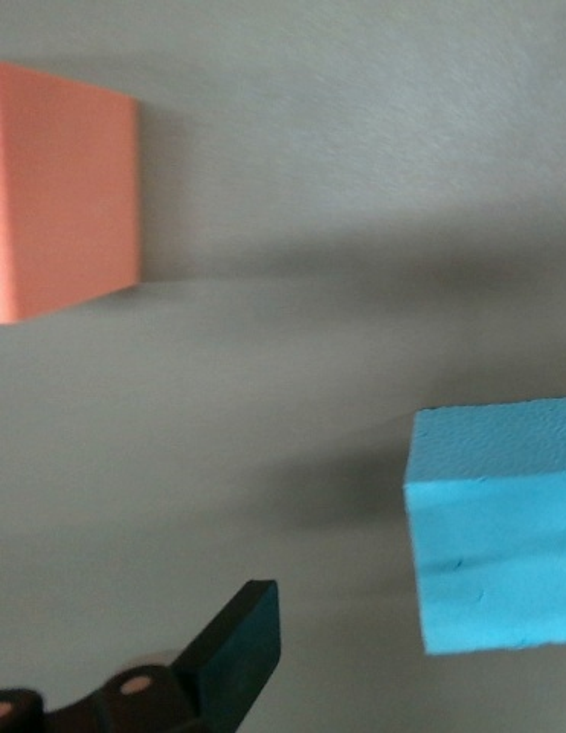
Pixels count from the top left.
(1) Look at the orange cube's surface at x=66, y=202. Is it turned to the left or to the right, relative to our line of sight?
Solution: Right
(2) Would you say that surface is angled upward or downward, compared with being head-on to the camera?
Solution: Down
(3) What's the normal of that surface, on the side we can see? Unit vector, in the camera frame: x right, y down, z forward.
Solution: (0.96, 0.14, -0.22)
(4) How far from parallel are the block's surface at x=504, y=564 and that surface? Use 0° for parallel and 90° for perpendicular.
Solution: 89°
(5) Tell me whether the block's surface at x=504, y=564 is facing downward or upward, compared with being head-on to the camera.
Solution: Down
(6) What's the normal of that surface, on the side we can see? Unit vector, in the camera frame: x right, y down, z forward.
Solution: (-0.27, 0.26, -0.93)
